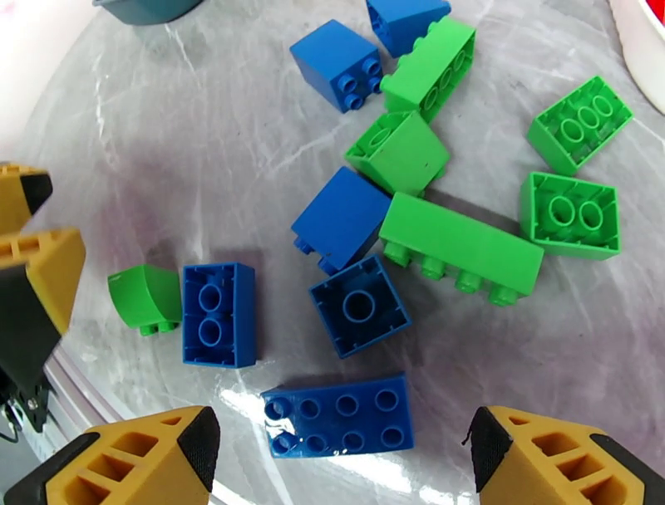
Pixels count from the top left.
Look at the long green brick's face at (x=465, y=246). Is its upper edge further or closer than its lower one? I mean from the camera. further
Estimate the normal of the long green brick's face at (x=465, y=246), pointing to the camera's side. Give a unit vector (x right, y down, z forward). [-0.25, -0.17, -0.95]
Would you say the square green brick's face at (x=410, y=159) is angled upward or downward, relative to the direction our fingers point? upward
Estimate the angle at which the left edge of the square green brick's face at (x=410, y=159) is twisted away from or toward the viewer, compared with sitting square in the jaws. 16 degrees toward the viewer
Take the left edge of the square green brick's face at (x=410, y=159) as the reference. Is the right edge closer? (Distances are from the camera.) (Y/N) N
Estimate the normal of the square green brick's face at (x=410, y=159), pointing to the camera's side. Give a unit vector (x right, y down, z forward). [0.26, 0.29, -0.92]
